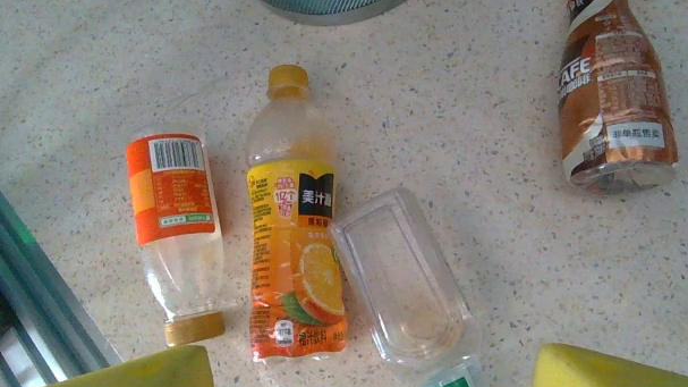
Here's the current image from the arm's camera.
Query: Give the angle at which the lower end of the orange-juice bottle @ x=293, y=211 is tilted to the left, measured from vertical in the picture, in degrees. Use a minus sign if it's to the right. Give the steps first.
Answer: Ends: lower x=301, y=358; upper x=287, y=65
Result: -3
